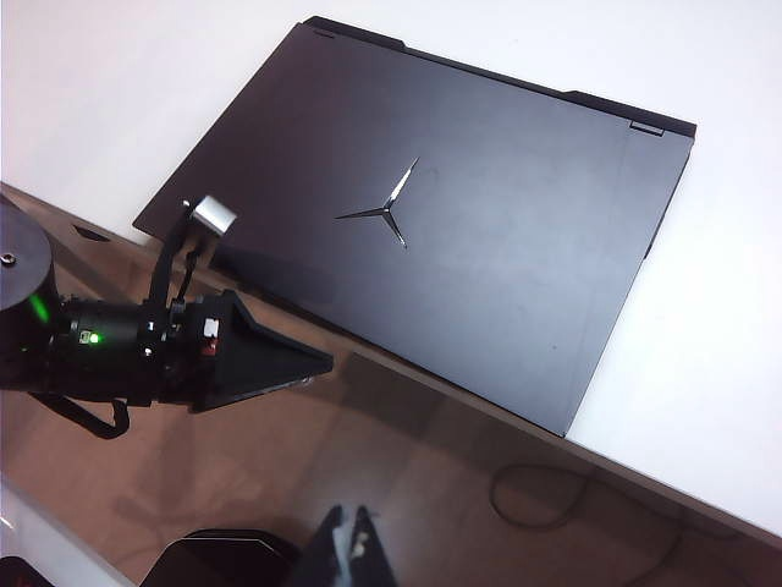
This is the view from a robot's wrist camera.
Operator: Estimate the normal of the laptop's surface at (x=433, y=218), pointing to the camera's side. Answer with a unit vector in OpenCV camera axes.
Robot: x=-0.13, y=-0.44, z=-0.89
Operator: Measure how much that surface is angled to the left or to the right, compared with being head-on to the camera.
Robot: To the left by 5°
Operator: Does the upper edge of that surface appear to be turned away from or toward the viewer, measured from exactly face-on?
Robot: Away from the viewer
